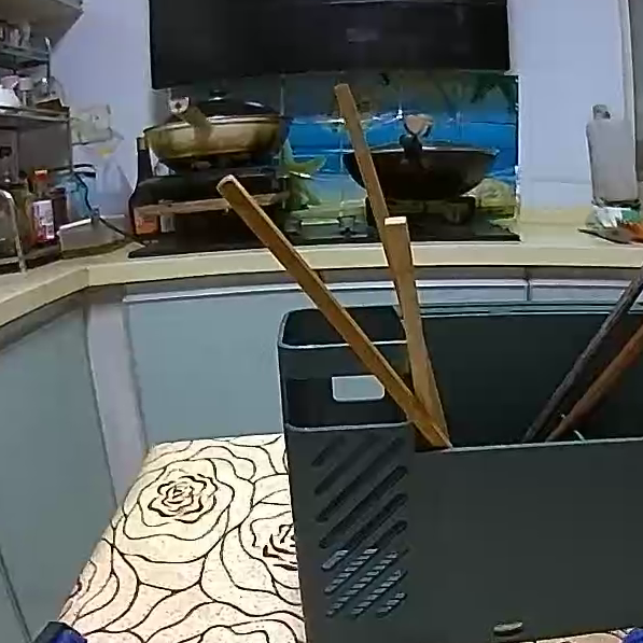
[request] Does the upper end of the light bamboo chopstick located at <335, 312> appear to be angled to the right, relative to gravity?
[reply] no
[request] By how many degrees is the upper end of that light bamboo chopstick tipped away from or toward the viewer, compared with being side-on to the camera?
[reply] 28° toward
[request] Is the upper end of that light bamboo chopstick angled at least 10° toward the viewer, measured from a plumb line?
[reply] yes
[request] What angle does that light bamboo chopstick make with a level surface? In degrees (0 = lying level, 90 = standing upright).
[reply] 53°
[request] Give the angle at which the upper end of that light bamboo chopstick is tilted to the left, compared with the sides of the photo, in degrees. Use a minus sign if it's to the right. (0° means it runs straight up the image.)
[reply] 40
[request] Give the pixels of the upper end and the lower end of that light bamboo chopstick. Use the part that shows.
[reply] <222, 179> and <445, 449>
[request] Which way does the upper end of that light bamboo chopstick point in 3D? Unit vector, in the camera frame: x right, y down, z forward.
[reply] (-0.58, -0.69, -0.43)
